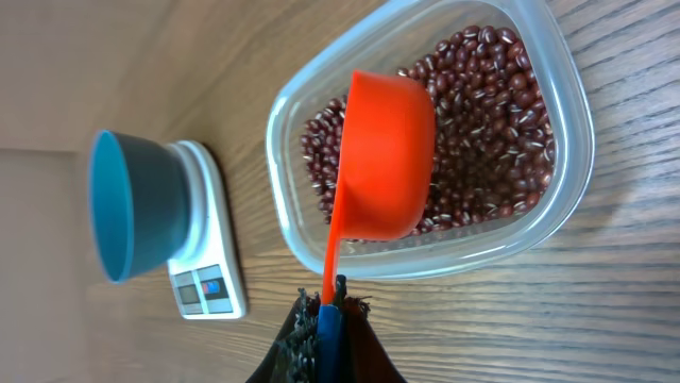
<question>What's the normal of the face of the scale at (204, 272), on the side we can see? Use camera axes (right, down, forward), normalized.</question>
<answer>[-0.64, 0.14, -0.75]</answer>
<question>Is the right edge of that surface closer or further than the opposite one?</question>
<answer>Closer</answer>
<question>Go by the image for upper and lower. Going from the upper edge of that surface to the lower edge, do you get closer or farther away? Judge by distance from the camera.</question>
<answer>Farther away</answer>
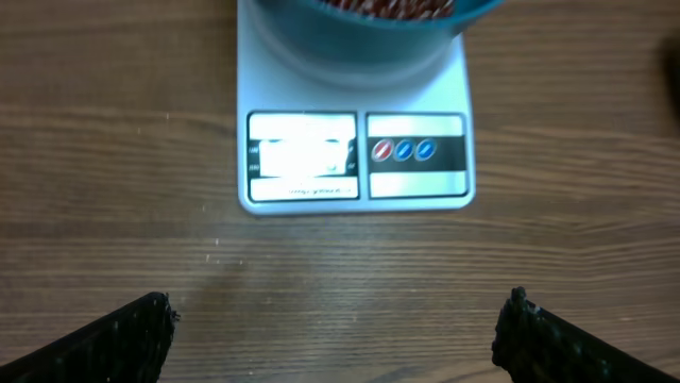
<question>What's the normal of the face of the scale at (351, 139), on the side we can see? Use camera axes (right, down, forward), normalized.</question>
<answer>[0.14, -0.08, -0.99]</answer>
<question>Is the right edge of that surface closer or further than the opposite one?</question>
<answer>Further</answer>
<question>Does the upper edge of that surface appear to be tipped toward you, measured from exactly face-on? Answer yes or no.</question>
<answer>No</answer>
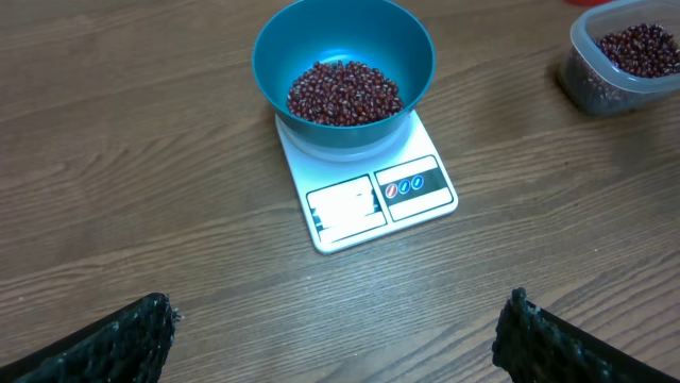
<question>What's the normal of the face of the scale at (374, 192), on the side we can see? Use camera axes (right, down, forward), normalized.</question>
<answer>[0.03, -0.32, -0.95]</answer>
